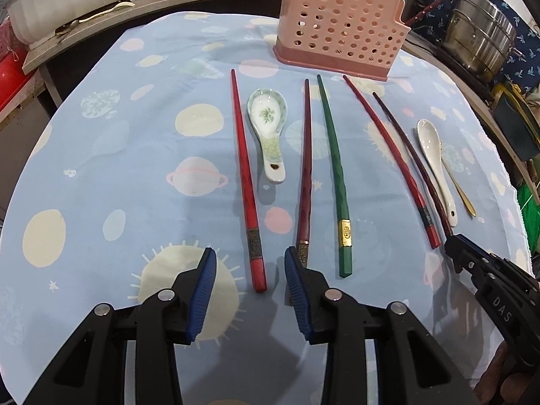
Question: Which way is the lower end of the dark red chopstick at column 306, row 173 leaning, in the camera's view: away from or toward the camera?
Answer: Toward

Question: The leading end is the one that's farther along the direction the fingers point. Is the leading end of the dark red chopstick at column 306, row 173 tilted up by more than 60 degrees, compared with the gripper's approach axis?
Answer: No

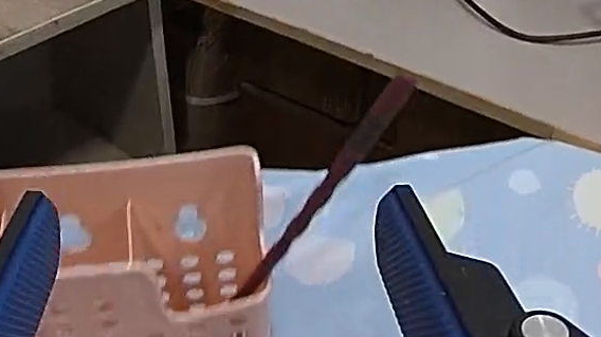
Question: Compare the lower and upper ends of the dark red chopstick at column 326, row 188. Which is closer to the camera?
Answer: Upper

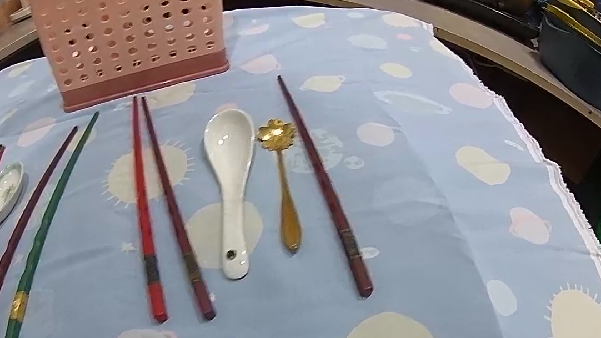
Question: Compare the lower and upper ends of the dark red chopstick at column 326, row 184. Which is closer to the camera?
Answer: Lower

